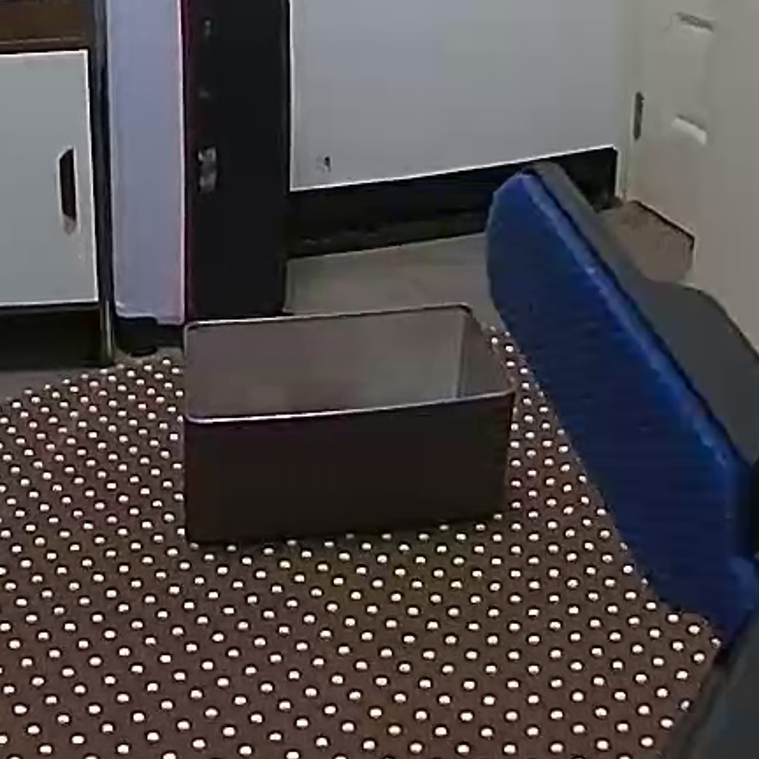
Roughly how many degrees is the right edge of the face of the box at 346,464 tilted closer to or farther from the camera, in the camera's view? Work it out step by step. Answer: Normal (right, down, forward): (0.19, 0.50, -0.85)
Result: 11° farther from the camera
